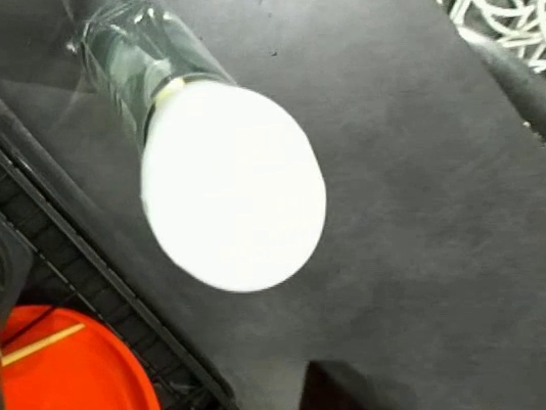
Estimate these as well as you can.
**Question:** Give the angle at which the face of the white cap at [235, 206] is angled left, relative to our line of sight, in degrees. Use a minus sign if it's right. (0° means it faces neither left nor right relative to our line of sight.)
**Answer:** -15

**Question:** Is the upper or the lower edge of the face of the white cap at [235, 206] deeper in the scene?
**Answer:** Lower

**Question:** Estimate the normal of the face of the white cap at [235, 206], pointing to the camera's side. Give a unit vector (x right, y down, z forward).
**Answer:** [0.29, 0.35, -0.89]

